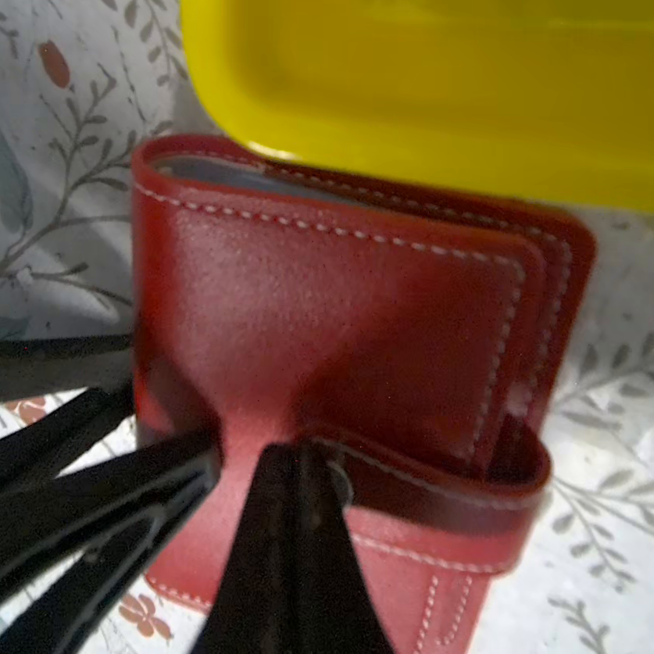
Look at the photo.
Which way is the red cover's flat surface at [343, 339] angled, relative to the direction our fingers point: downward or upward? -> up
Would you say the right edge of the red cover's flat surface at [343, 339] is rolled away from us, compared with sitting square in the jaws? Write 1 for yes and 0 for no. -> 0
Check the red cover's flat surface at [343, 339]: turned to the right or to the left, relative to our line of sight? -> left
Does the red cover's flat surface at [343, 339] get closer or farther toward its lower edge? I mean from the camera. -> farther
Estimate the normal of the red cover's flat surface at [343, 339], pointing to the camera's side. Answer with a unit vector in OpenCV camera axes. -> x=-0.21, y=0.50, z=-0.84
